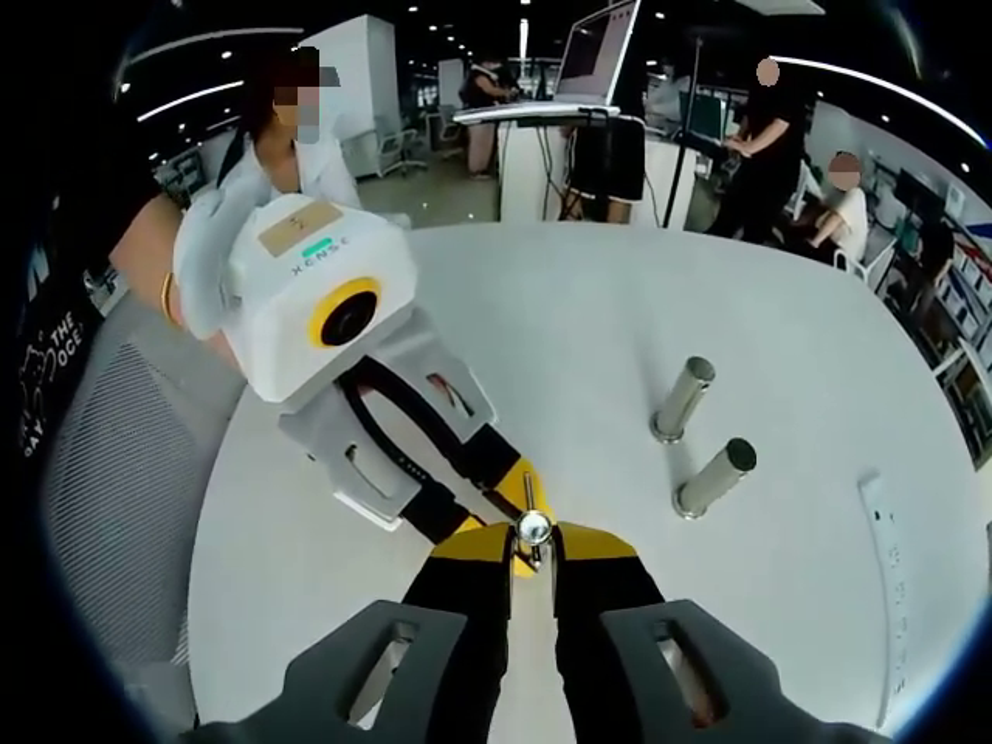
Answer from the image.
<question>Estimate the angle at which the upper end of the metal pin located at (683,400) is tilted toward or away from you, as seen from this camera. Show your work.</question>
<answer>Ends: upper (705,359); lower (659,440)
Axis, lower to upper (right, down, forward): [-0.05, -0.69, -0.72]
Result: toward by 44 deg</answer>
